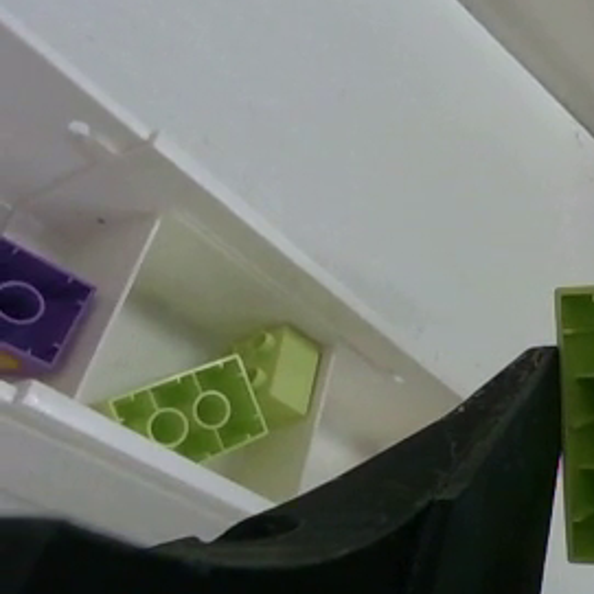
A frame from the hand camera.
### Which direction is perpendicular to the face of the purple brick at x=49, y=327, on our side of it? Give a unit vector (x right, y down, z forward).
[0.56, -0.37, -0.74]

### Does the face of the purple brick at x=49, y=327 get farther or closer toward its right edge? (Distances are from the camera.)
Farther.

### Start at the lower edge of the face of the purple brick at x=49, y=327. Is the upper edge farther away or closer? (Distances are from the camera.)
Farther away.

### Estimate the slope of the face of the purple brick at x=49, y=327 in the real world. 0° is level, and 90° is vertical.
13°.

